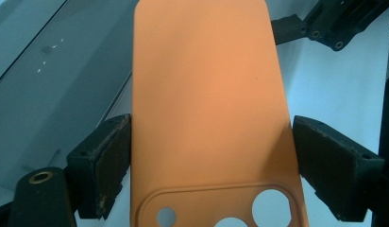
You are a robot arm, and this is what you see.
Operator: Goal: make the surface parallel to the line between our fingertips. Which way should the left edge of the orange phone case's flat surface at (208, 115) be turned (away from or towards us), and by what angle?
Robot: Turn it towards us by 1 degree.
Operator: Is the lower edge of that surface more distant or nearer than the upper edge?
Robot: Nearer.
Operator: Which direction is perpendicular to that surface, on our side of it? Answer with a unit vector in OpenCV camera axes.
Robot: x=-0.01, y=-0.28, z=-0.96
